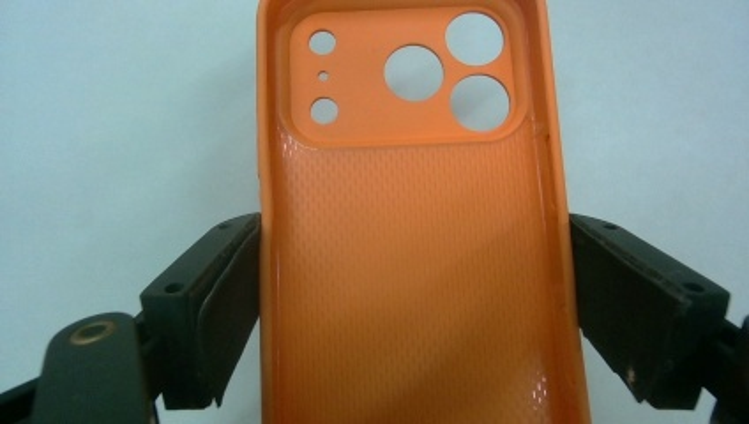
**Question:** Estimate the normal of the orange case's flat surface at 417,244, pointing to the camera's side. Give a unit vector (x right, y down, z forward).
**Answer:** [-0.02, -0.12, -0.99]

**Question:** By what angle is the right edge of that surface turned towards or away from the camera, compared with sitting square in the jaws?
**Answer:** Towards by 1°.

